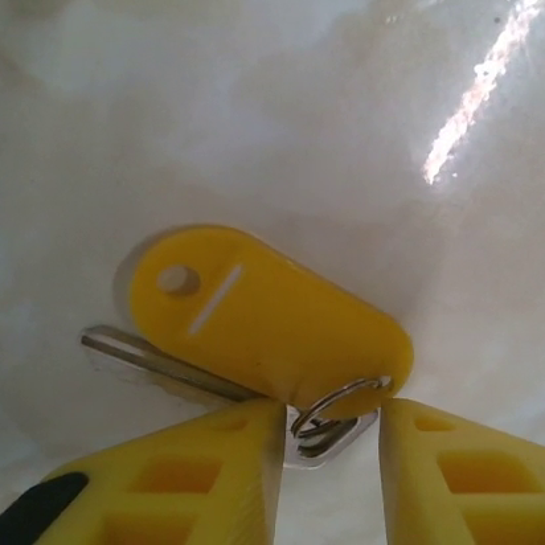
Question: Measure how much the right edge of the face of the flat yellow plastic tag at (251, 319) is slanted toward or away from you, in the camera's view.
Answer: 2 degrees away

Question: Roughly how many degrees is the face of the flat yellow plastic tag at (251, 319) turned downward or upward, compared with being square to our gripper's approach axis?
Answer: 4 degrees down

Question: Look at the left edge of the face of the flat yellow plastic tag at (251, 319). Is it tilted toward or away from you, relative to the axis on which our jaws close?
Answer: toward

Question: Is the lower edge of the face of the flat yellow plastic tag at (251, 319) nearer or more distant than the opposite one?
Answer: more distant

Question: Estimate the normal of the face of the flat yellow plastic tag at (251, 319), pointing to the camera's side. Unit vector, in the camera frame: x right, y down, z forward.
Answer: (0.05, 0.57, -0.82)

